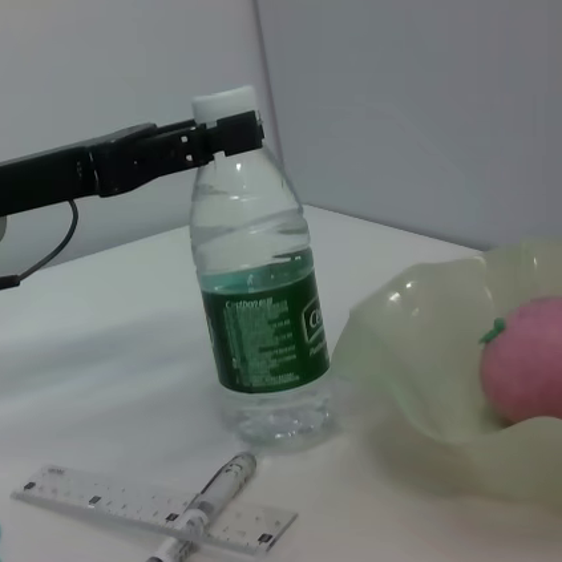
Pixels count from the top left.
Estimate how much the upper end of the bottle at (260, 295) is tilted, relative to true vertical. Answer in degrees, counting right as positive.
1
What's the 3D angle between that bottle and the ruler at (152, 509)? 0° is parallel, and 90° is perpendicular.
90 degrees
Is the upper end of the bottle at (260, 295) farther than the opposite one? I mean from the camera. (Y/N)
N
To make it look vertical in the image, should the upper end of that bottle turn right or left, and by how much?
turn it 8 degrees right
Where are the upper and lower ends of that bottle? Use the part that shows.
(240, 149) and (281, 447)
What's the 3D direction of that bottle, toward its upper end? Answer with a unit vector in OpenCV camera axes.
[-0.12, -0.97, -0.22]
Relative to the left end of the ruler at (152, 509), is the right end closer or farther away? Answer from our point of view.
closer
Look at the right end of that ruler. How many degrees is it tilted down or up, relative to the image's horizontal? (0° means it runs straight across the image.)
12 degrees down
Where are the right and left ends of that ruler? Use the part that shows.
(293, 540) and (15, 480)
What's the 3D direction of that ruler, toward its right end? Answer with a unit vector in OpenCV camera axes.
[0.88, -0.01, -0.47]
